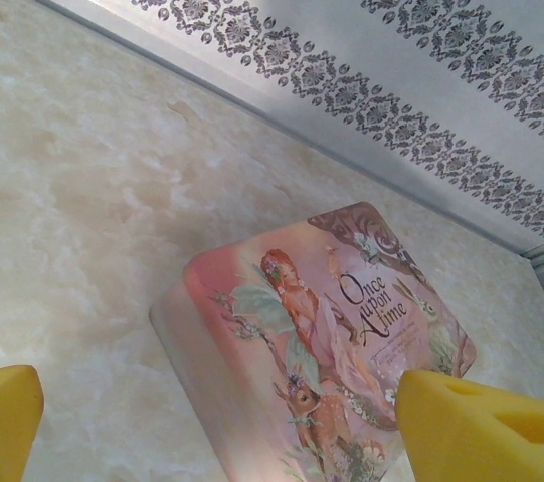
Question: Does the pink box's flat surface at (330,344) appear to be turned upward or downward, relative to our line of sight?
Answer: upward

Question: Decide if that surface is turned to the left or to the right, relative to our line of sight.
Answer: to the right

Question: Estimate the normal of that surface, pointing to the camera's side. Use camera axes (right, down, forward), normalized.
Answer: (0.57, -0.49, -0.65)

